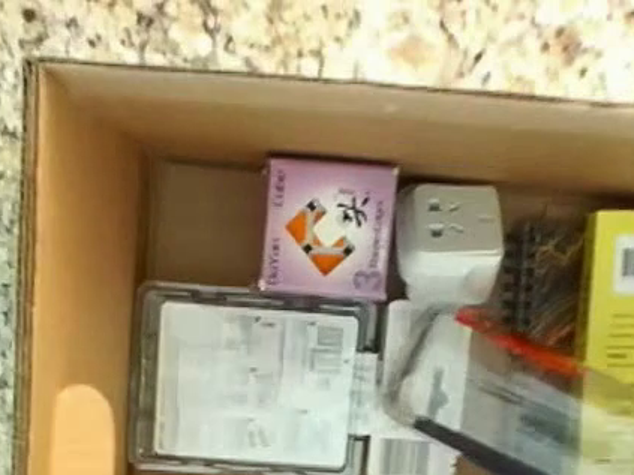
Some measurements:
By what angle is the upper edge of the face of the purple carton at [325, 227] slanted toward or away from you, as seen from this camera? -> 3° away
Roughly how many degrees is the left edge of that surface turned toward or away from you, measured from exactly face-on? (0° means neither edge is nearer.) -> 2° toward
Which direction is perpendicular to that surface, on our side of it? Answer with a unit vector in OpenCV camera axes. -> [0.03, -0.04, -1.00]
